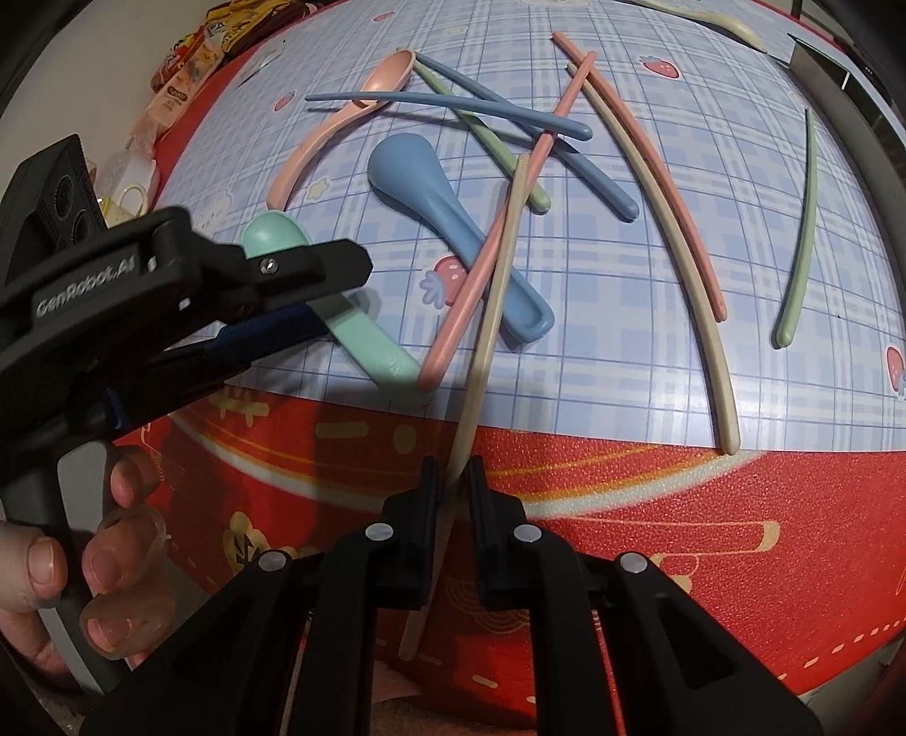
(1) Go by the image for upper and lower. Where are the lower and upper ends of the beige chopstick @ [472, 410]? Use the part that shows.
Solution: [408, 661] and [524, 154]
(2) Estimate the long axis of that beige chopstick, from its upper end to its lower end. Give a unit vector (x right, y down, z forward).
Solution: x=-0.22, y=0.98, z=-0.03
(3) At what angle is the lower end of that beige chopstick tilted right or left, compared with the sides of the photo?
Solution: 13 deg left
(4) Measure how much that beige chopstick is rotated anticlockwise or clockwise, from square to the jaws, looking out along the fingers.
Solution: 13 deg clockwise
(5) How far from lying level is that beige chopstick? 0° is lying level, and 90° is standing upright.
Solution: 4 deg
